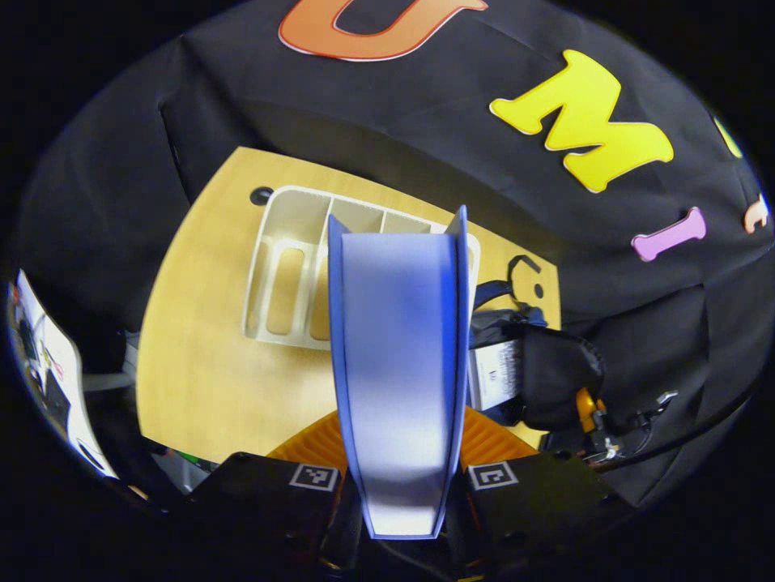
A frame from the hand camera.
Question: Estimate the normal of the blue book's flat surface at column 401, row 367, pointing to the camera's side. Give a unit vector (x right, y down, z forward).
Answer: x=-0.02, y=-0.03, z=-1.00

